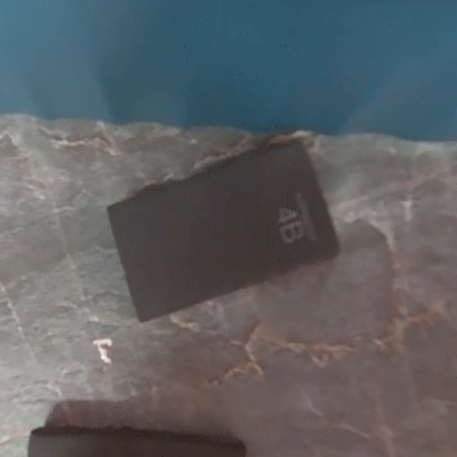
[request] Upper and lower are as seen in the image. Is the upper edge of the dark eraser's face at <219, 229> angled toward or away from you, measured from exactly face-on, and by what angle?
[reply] away by 12°
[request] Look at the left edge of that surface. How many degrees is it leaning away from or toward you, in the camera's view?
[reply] toward by 5°
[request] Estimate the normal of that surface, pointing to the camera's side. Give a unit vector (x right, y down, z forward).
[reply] (0.10, -0.22, -0.97)
